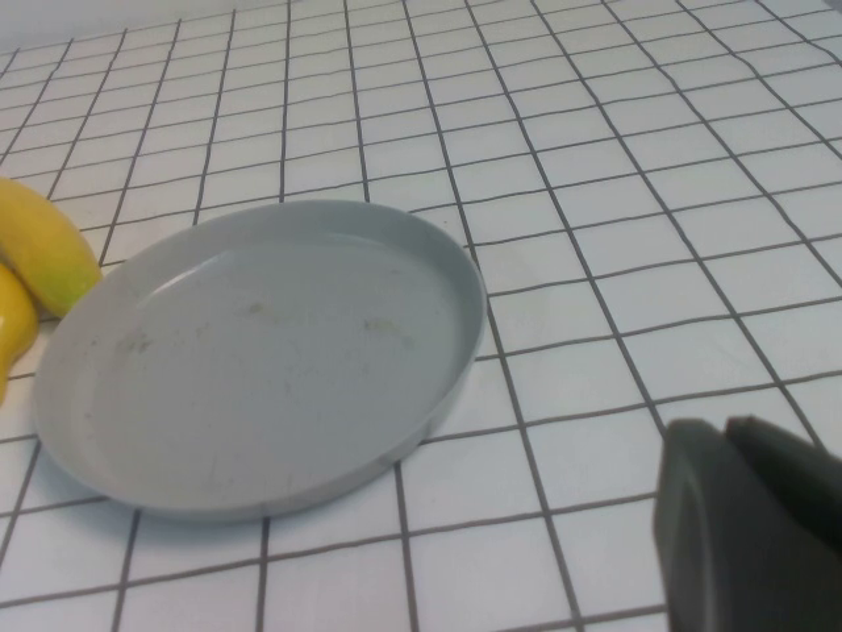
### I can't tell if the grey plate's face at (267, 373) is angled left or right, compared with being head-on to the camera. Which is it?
left

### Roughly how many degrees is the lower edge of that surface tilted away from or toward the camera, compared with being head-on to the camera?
47° toward the camera

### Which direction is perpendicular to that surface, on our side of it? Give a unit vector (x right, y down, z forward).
[-0.13, -0.75, -0.65]

